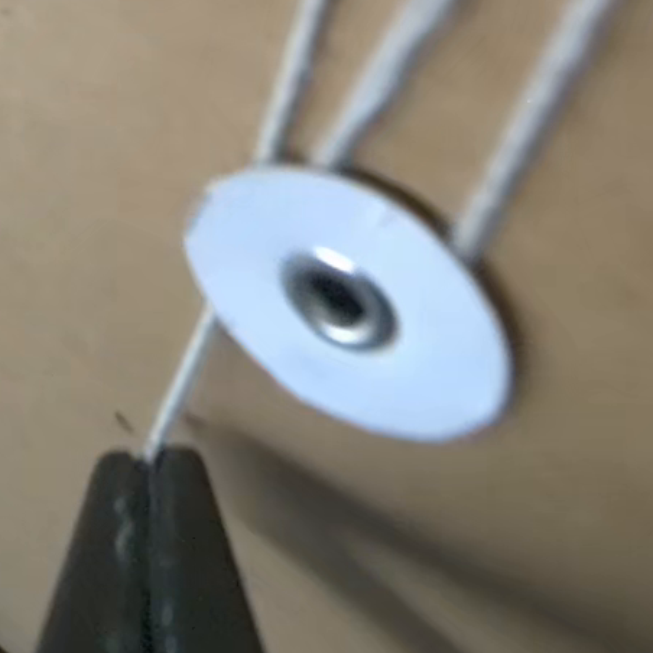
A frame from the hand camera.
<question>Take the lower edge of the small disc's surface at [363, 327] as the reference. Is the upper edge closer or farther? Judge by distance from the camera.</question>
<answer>Closer.</answer>
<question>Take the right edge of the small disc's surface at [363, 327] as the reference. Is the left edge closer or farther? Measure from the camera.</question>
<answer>Farther.</answer>
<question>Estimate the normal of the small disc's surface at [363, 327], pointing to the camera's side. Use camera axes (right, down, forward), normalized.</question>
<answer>(-0.45, 0.73, -0.52)</answer>
